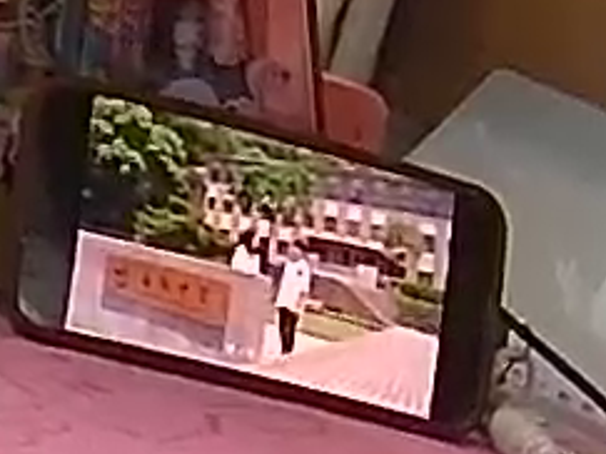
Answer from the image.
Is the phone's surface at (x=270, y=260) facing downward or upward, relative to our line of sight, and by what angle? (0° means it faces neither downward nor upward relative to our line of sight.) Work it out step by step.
Normal (right, down, forward): x=0.38, y=-0.11, z=-0.92
Result: Upward by 6°.

